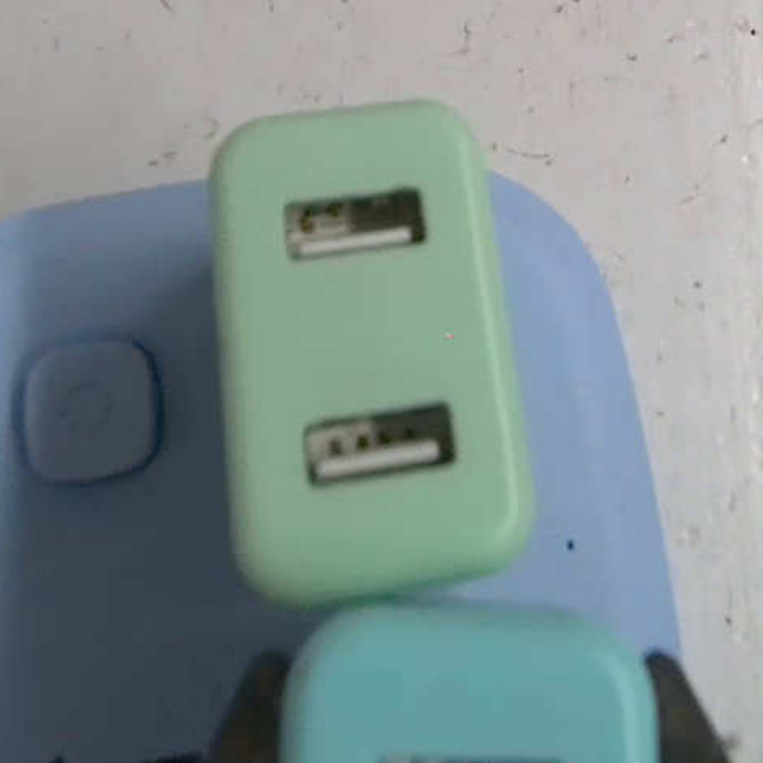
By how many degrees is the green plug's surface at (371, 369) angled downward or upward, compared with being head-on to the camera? 7 degrees upward
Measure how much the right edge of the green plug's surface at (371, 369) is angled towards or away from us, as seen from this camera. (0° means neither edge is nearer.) 1 degree away from us
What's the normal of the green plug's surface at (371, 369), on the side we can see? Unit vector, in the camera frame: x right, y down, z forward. x=0.03, y=-0.10, z=-0.99
